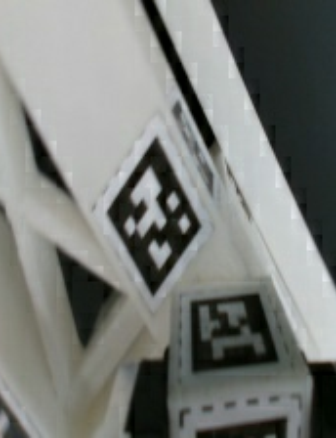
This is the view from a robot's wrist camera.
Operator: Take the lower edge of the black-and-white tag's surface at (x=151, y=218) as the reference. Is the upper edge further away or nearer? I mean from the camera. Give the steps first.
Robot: Normal (right, down, forward): [-0.10, 0.29, -0.95]
Result: nearer
